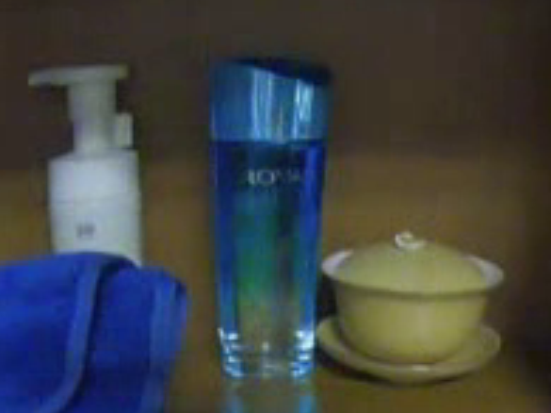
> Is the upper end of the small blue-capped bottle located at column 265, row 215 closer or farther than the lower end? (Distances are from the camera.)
closer
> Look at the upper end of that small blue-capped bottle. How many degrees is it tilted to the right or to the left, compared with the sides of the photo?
1 degree right
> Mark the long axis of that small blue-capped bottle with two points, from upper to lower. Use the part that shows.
column 270, row 57 and column 265, row 376
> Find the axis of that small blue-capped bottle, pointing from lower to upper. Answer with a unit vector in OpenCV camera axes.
x=0.00, y=-0.95, z=-0.30
